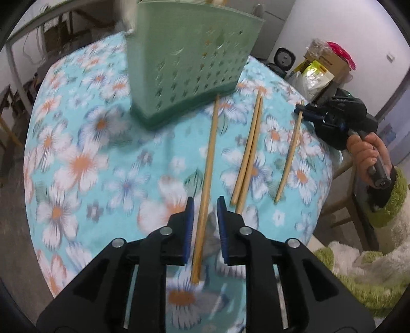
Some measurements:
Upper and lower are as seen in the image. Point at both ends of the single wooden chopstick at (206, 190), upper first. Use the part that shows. (217, 95) and (193, 283)
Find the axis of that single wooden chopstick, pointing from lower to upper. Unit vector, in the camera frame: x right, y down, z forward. [0.12, -0.85, 0.51]
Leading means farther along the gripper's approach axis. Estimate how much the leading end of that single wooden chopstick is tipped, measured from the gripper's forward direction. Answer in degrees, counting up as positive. 42
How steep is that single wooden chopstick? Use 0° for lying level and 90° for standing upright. 0°
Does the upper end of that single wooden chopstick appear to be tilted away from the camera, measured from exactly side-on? yep
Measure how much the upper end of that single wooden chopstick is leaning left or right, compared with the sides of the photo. right by 7°
